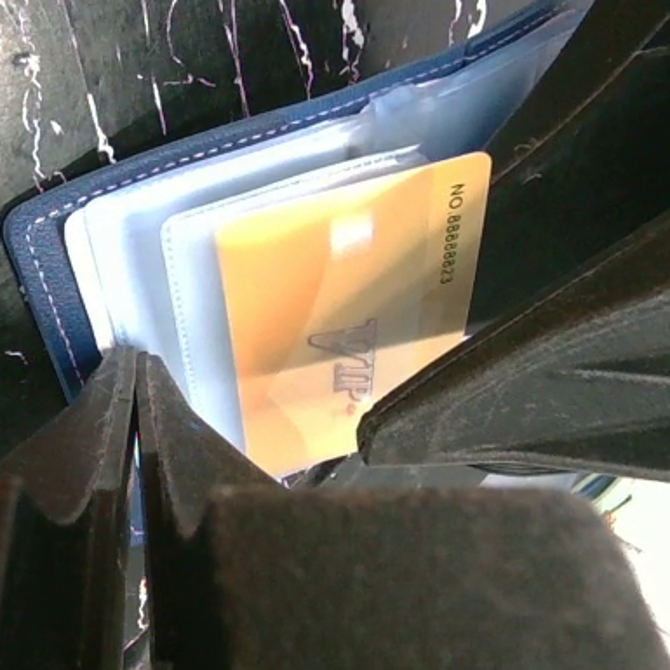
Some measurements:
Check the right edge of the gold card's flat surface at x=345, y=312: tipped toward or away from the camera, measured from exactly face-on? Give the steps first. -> Normal (right, down, forward): x=0.33, y=0.68, z=-0.66
Result: away
